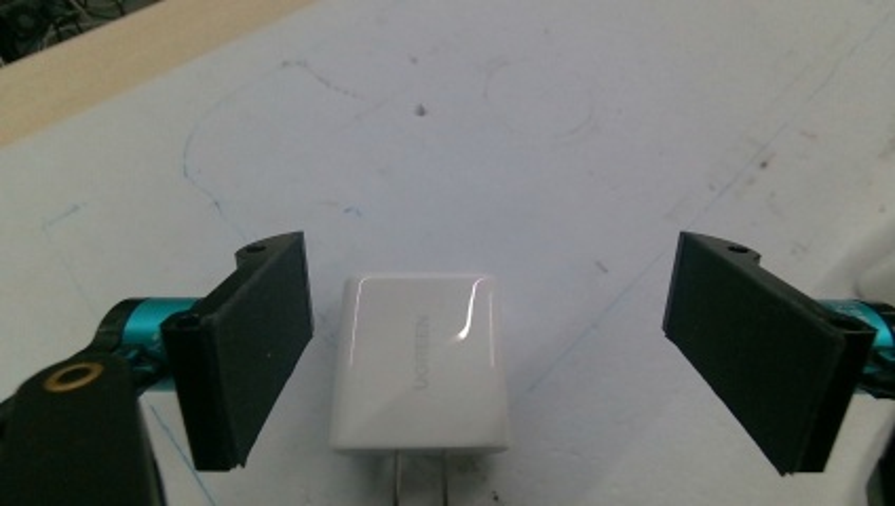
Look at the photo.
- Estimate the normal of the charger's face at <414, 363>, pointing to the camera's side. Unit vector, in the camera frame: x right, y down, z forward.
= (0.02, -0.47, -0.88)
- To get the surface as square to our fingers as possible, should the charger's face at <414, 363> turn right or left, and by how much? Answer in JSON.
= {"turn": "left", "degrees": 2}
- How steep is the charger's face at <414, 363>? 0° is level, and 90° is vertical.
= 1 degree.
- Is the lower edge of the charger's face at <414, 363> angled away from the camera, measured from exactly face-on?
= No.
